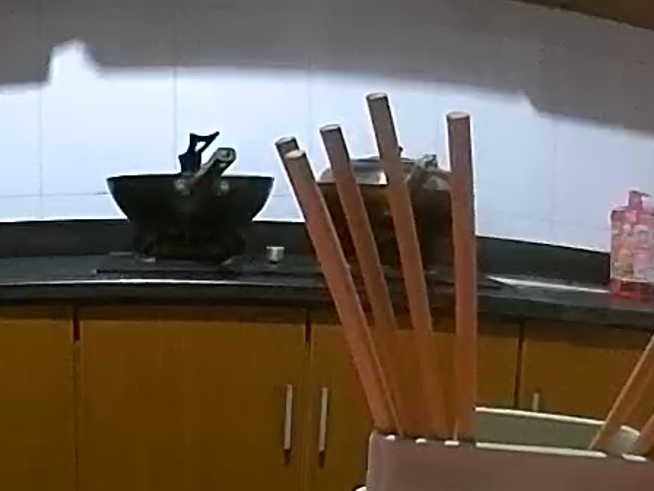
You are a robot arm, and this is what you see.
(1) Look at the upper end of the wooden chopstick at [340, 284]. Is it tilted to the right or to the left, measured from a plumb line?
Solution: to the left
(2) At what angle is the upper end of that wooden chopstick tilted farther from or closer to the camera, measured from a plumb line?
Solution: closer to the camera by 21°
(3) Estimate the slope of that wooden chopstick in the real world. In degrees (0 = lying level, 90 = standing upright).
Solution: 62°
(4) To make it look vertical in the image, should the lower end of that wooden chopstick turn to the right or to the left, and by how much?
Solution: turn it to the left by 19°
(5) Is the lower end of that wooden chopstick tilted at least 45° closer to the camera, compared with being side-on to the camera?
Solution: no
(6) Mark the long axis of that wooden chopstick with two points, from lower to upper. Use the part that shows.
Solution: [387, 433] and [286, 138]
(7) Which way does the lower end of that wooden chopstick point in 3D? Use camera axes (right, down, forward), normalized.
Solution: x=0.30, y=0.89, z=0.33
